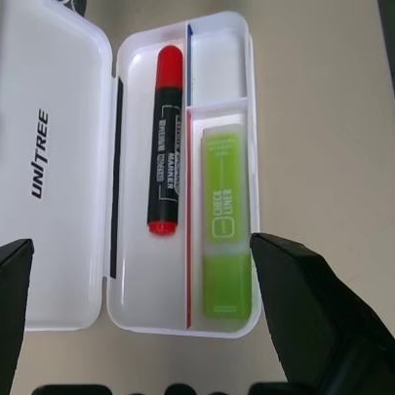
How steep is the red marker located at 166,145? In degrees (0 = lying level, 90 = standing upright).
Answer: 1 degree
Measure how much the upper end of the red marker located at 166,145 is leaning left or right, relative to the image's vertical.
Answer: right by 2 degrees
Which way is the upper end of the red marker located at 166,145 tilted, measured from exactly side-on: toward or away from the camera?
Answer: away from the camera
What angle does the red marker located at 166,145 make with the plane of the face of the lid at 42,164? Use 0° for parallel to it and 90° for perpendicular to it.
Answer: 0 degrees
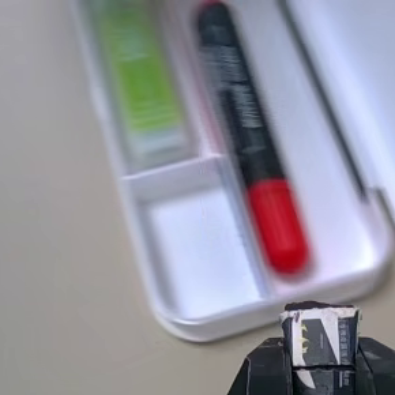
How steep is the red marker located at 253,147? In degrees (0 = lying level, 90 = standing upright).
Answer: 2 degrees
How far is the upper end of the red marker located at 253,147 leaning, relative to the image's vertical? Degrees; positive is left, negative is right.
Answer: 18
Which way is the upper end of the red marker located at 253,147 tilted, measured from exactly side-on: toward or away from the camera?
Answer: away from the camera
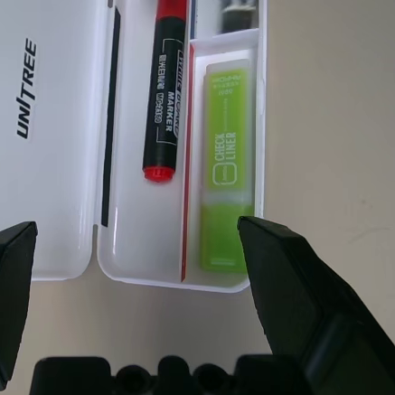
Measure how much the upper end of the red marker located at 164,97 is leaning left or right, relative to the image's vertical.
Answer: right by 5 degrees
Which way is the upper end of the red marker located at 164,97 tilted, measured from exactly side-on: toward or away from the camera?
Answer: away from the camera
